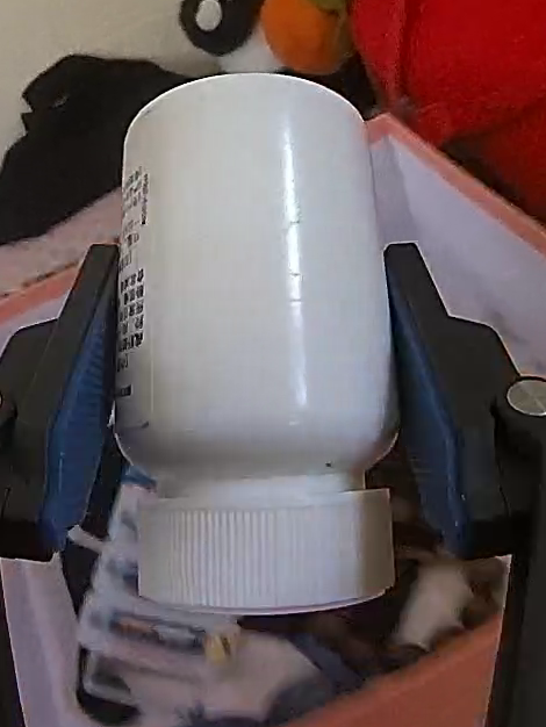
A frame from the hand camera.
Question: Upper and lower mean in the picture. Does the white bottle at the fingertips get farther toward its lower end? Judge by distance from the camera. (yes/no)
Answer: No

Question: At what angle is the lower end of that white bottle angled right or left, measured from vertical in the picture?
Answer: 0°

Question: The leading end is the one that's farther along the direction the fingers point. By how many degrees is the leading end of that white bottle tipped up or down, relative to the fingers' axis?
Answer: Up by 42°

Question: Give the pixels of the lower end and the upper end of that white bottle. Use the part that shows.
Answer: (251, 613) and (255, 74)

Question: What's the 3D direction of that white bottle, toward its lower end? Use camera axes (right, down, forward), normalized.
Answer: [0.00, 0.98, -0.19]

